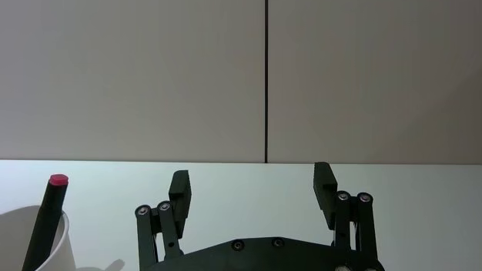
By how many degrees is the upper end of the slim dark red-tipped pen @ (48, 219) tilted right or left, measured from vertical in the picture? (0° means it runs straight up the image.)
16° right.

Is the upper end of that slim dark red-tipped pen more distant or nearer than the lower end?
Nearer.

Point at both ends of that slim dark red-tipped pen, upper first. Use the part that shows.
(60, 174) and (33, 270)

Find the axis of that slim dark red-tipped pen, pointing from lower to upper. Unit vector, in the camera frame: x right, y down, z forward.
[0.23, -0.97, -0.07]

